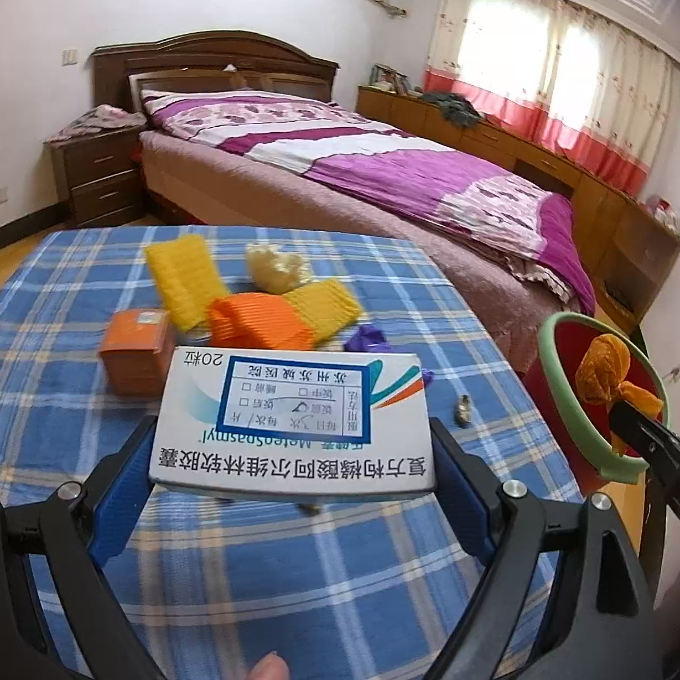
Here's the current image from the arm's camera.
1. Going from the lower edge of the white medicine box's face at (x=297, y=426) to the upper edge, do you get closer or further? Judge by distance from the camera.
further
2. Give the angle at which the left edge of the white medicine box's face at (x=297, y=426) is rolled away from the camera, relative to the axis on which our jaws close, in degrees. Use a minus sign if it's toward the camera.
0
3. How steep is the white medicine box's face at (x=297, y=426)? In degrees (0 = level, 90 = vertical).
13 deg
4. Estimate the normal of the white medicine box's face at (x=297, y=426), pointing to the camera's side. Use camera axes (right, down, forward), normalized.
[0.13, -0.57, -0.81]
